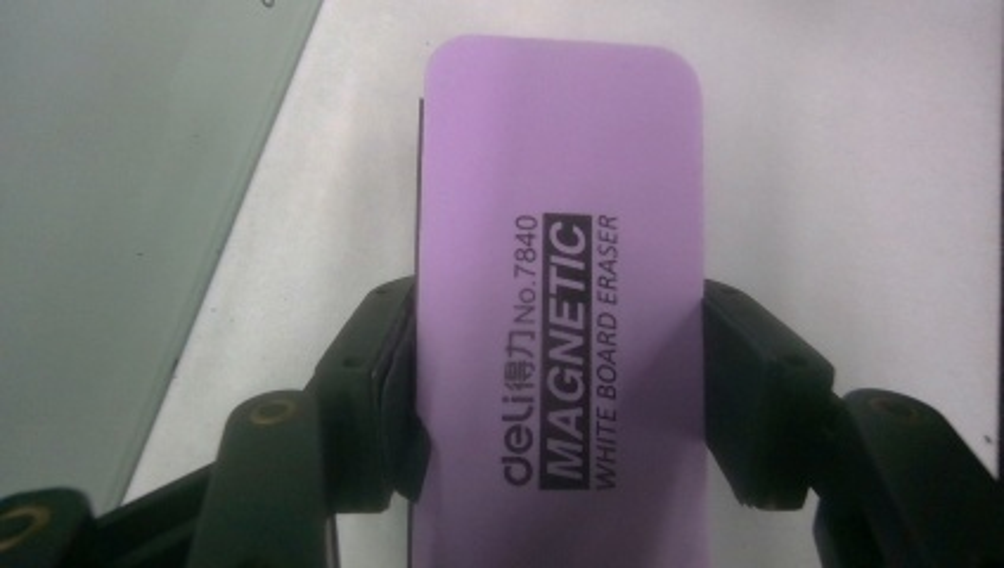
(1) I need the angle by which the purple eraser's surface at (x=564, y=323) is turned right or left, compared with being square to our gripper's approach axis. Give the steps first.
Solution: Normal (right, down, forward): [0.08, -0.12, -0.99]
Fingers: [0.00, -0.30, 0.95]
Result: 5 degrees right
